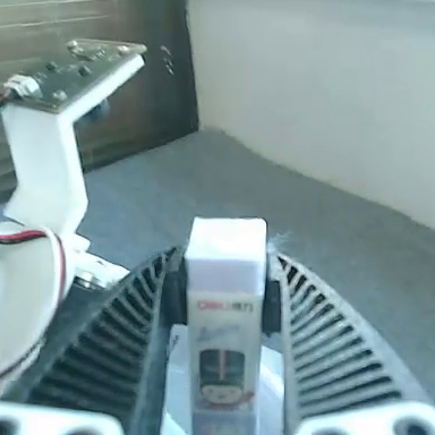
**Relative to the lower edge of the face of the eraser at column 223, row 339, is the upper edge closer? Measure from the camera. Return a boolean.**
True

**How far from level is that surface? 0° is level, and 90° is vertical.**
85°.

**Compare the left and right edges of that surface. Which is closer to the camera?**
Right.

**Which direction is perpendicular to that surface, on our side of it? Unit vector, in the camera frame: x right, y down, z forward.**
x=-0.14, y=0.46, z=-0.88

